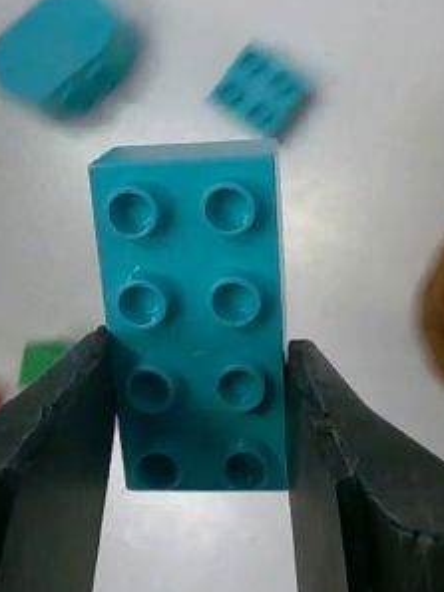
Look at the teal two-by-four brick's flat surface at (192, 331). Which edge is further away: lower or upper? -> Lower
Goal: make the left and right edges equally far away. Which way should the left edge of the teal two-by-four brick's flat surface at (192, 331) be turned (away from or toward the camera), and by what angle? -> Turn it 7° toward the camera
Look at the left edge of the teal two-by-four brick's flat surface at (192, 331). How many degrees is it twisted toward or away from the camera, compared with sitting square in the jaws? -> 4° away
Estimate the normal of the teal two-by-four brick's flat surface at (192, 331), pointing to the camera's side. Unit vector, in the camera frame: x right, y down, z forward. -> [-0.08, 0.30, -0.95]
